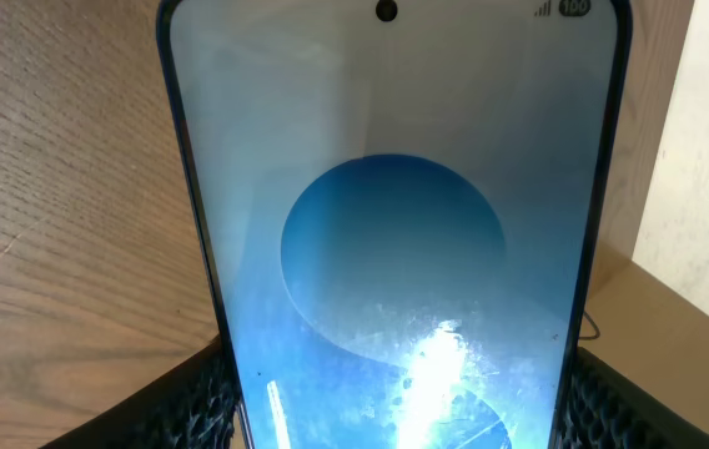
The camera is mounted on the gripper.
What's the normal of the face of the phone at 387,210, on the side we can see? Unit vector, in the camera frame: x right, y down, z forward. x=-0.13, y=0.34, z=-0.93
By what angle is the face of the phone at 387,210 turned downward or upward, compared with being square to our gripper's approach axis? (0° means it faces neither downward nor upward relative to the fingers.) Upward by 6 degrees
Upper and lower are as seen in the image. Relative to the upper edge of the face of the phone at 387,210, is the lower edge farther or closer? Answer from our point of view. Farther
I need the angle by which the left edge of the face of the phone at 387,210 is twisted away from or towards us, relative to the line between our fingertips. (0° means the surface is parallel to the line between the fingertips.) Away from us by 1 degree
